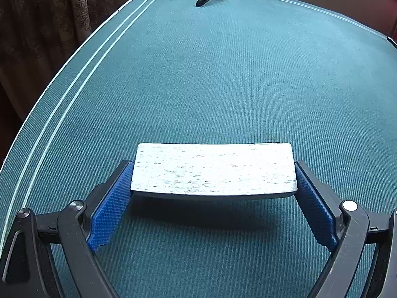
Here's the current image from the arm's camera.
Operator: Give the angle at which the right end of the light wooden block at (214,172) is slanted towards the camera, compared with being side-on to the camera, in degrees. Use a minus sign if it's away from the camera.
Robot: 4
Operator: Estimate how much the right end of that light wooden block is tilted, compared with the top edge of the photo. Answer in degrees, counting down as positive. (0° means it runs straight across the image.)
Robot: 0
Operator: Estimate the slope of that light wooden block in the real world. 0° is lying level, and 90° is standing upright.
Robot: 9 degrees
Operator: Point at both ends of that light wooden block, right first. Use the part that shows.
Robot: (296,168) and (131,168)
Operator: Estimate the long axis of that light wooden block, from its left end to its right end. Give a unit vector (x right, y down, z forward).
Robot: (0.99, 0.00, -0.13)
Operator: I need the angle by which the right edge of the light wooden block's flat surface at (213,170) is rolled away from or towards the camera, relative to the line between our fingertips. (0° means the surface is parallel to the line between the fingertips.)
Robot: 4 degrees towards
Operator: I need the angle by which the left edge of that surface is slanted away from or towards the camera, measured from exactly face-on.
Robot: 3 degrees away
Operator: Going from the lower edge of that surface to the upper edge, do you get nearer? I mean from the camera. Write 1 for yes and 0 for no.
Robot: 0
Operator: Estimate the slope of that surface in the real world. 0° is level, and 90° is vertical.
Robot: 10 degrees
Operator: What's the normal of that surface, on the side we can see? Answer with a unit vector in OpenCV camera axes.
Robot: (-0.12, -0.43, -0.89)
